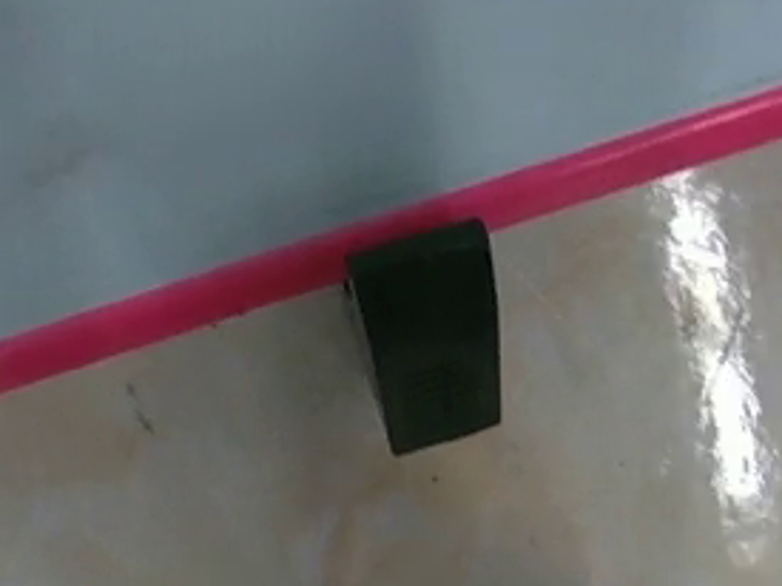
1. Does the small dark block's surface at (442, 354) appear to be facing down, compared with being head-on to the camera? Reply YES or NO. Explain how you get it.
Normal (right, down, forward): [0.19, 0.64, -0.75]
Result: YES
